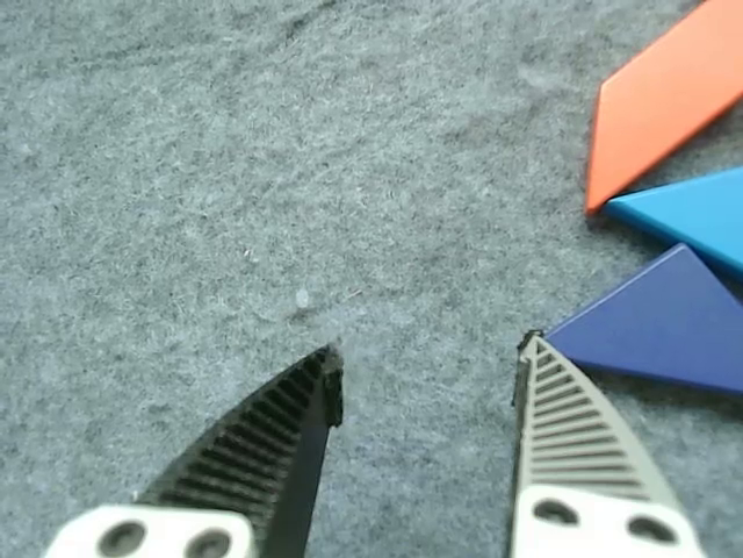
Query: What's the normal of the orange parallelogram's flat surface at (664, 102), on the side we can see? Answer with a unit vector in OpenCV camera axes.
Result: x=-0.30, y=-0.17, z=-0.94
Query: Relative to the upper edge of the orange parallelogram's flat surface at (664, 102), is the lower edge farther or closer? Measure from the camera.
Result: Closer.
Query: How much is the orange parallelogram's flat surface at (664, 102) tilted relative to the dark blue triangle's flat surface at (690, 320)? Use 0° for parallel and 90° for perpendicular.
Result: 7°.
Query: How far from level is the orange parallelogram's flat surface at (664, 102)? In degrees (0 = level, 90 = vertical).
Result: 3°.
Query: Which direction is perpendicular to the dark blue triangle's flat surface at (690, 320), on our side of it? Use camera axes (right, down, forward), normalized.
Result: x=-0.17, y=-0.16, z=-0.97
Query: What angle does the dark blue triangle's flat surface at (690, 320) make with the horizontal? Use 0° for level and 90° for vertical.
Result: 5°.
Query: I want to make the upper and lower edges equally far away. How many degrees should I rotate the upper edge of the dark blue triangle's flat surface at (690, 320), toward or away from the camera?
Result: Turn it toward the camera by 6°.
